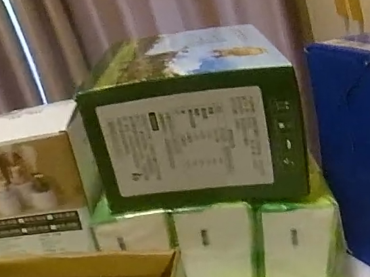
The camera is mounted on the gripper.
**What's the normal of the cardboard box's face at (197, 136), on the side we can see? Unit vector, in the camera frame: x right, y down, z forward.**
[-0.02, 0.32, -0.95]

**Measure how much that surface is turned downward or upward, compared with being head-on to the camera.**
19 deg down.

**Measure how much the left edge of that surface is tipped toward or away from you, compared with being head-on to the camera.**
0 deg.

